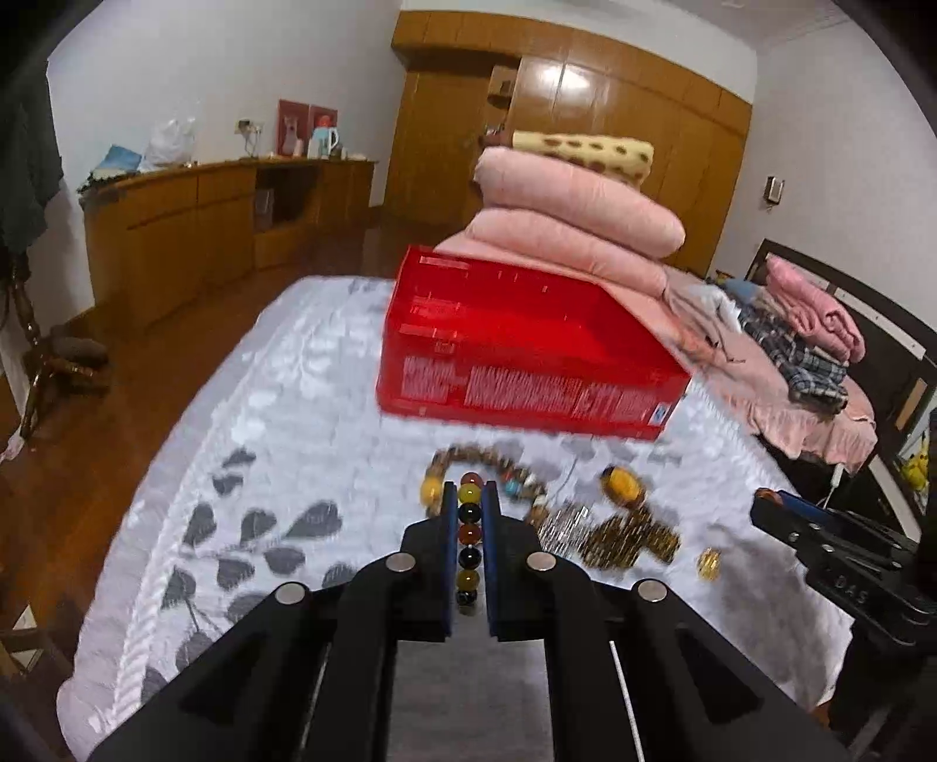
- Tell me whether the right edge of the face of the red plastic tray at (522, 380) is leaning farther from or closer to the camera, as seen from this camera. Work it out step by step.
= Normal (right, down, forward): x=0.08, y=0.54, z=-0.84
Result: farther from the camera
